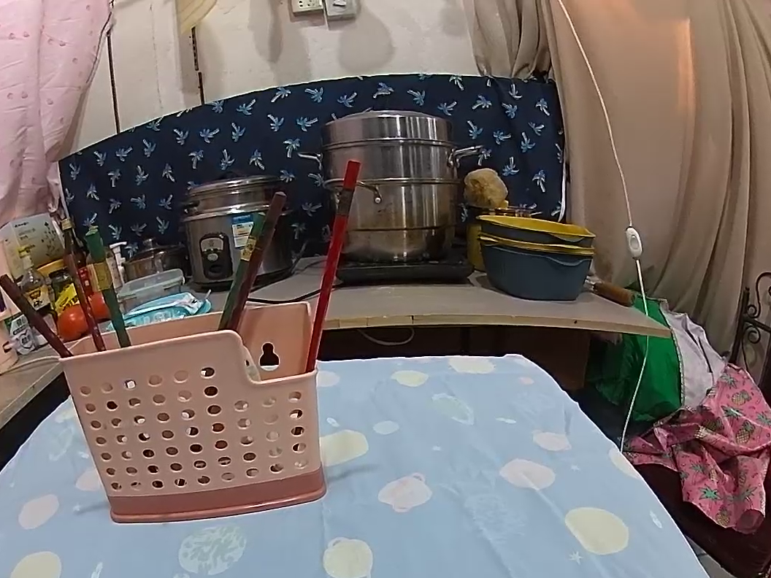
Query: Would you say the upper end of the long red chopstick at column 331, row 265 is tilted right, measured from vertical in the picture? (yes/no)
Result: Yes
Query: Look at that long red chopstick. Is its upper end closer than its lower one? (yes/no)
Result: Yes
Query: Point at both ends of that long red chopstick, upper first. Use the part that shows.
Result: column 355, row 160 and column 308, row 372
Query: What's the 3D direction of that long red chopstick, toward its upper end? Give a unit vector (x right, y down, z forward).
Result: x=0.25, y=-0.95, z=-0.18
